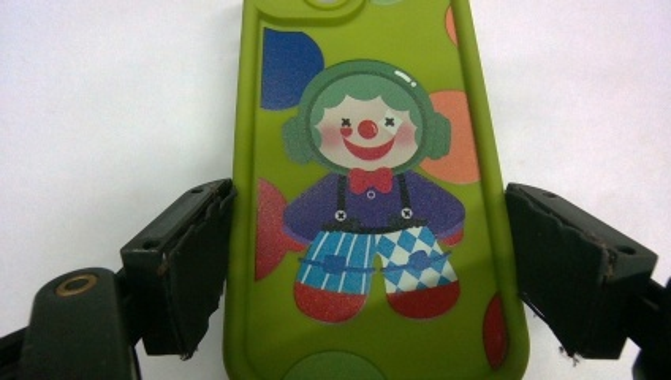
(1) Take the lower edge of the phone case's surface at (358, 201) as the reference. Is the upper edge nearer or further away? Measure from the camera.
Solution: further away
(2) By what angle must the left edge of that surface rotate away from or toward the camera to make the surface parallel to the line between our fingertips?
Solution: turn it away from the camera by 1 degree
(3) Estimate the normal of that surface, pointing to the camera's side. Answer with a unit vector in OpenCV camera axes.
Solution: [0.02, -0.28, -0.96]
